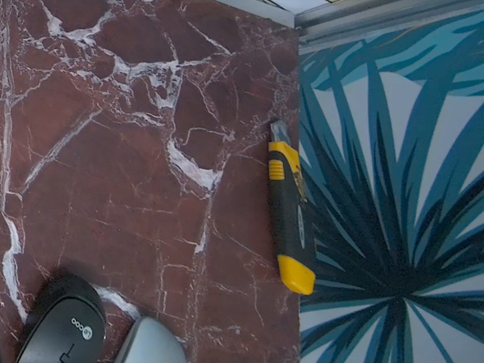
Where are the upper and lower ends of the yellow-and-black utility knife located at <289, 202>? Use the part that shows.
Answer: <277, 120> and <302, 294>
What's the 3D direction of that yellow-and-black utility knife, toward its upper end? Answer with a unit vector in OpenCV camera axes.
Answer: [0.00, -0.99, 0.15]
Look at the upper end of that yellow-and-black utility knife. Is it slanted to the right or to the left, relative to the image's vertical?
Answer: To the left.
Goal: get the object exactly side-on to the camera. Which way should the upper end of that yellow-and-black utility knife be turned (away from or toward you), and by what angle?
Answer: Turn it 7 degrees toward me.
